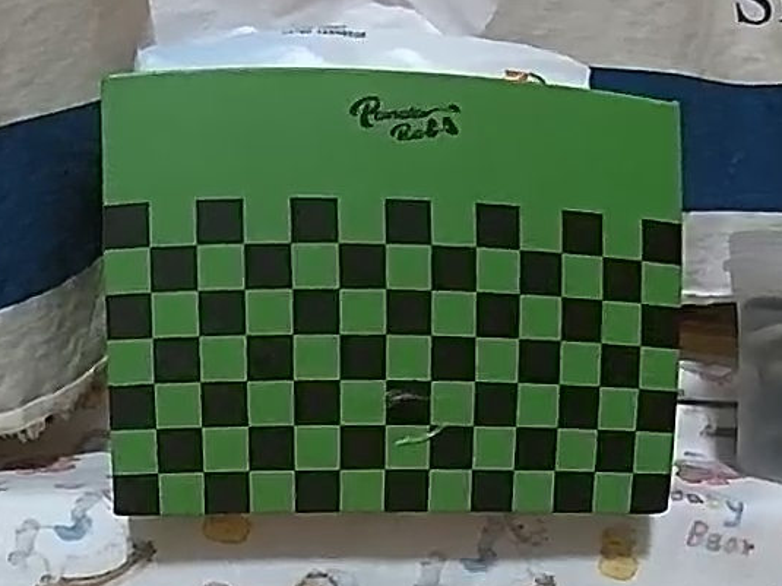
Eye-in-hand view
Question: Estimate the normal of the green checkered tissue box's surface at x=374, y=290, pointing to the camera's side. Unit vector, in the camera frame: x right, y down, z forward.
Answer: [0.16, 0.00, -0.99]

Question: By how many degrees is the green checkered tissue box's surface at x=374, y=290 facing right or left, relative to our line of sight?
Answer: right by 8°

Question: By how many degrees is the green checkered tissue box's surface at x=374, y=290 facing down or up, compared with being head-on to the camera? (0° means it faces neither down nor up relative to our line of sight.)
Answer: 0°

